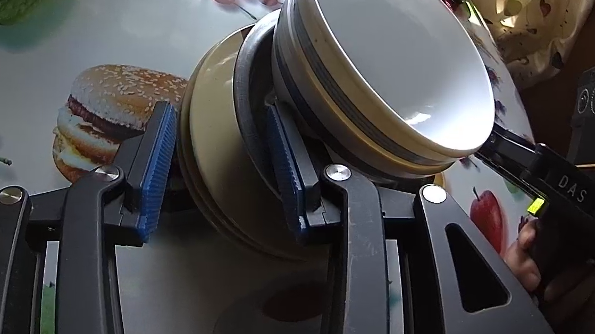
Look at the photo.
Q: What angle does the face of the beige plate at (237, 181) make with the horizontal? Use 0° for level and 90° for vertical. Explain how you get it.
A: Normal (right, down, forward): [0.55, -0.29, -0.78]
Up: [0.53, -0.27, -0.80]
Result: 2°
